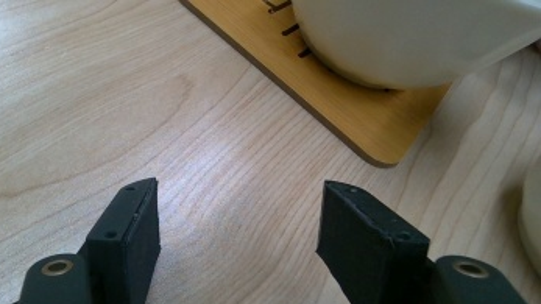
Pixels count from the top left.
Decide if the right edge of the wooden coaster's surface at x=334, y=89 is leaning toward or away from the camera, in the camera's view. Away
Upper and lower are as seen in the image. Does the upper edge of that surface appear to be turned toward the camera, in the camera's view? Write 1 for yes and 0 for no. 0
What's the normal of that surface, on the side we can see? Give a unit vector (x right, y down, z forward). x=0.40, y=-0.54, z=-0.74
